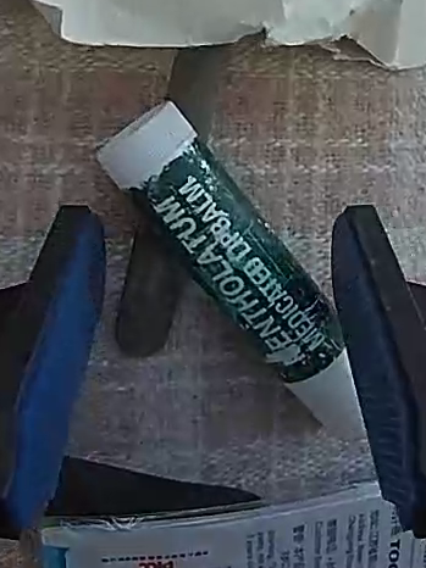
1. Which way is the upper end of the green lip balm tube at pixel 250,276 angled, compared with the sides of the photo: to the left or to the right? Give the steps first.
Ends: upper 136,119; lower 367,429
Result: left
